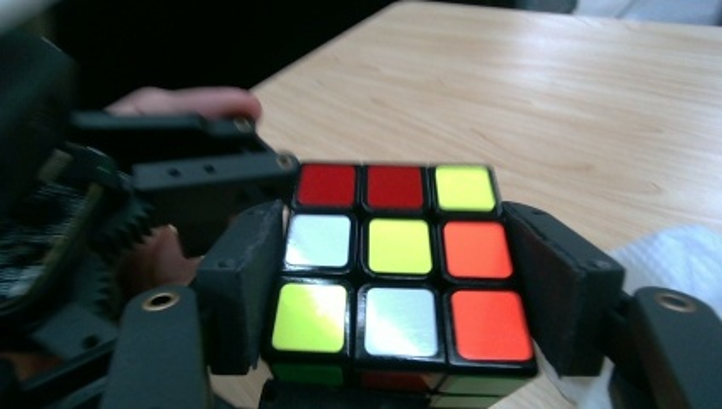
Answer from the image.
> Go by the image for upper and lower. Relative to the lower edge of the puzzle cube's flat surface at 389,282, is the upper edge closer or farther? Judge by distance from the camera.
Farther
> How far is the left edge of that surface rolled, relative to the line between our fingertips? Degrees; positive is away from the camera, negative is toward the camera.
3
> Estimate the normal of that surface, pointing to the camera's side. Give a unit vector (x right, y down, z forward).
(-0.04, -0.61, -0.79)
